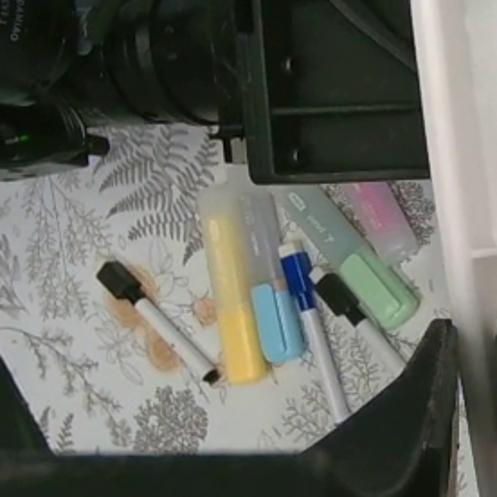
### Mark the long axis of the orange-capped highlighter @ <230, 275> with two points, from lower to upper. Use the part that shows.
<244, 383> and <216, 167>

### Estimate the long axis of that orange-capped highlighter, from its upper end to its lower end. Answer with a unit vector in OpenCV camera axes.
(0.12, 0.98, -0.18)

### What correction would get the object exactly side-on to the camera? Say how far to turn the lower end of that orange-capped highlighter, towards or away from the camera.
turn it away from the camera by 8 deg

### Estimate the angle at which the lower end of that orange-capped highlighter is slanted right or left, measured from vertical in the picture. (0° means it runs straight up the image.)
right by 7 deg

